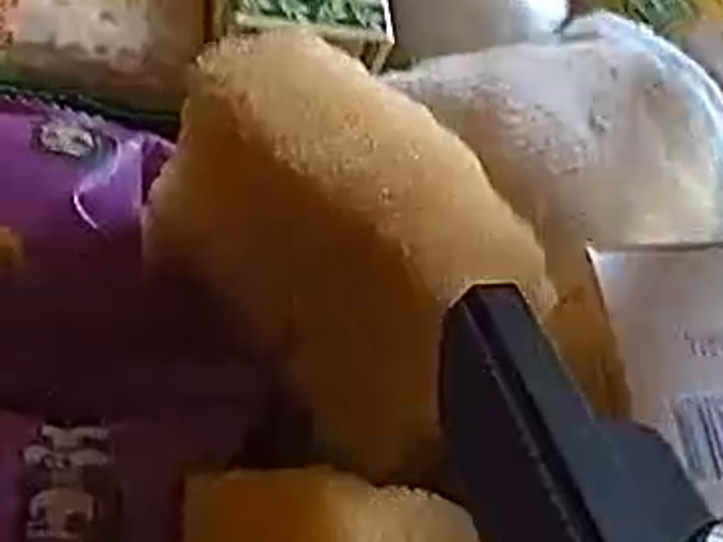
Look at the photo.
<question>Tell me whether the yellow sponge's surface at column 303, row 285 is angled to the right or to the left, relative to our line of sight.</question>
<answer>To the left</answer>
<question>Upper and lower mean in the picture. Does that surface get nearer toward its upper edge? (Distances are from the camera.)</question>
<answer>Yes</answer>
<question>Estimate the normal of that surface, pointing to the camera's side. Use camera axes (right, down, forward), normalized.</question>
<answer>[-0.65, 0.25, -0.72]</answer>
